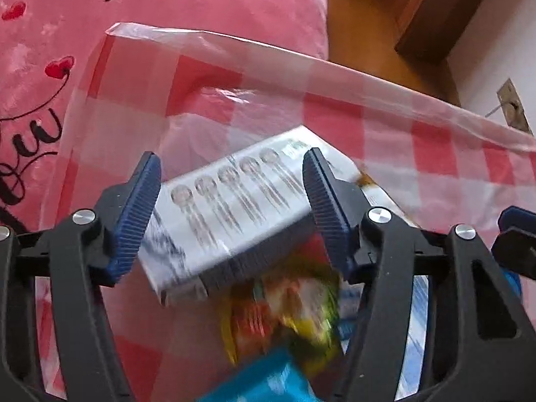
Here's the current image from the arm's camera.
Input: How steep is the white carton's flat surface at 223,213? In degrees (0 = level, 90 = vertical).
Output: 12 degrees.
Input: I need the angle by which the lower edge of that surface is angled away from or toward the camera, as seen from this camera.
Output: 29 degrees toward.
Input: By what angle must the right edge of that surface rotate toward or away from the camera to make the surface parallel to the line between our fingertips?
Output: Turn it 1 degree toward the camera.
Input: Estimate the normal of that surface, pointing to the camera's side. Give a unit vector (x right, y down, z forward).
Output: [0.12, -0.52, -0.85]
